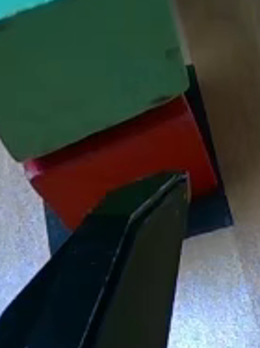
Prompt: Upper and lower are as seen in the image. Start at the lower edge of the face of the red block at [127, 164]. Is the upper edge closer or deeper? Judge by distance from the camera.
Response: Closer.

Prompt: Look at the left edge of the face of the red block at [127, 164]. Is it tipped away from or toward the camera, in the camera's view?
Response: Toward.

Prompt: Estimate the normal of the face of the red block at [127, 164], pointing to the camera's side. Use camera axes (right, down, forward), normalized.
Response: (0.34, 0.78, -0.52)

